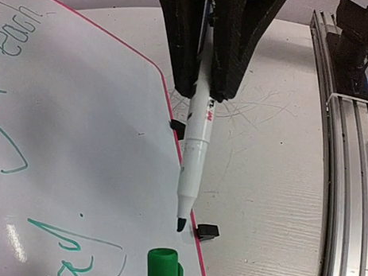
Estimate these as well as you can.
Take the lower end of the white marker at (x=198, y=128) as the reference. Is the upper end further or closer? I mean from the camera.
Further
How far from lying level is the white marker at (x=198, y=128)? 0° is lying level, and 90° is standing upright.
29 degrees
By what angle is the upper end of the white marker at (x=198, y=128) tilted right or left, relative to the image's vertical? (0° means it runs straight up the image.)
Right by 8 degrees
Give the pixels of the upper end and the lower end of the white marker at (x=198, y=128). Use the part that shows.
(x=210, y=25) and (x=182, y=231)
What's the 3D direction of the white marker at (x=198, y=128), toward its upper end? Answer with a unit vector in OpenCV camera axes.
(0.14, -0.98, 0.12)
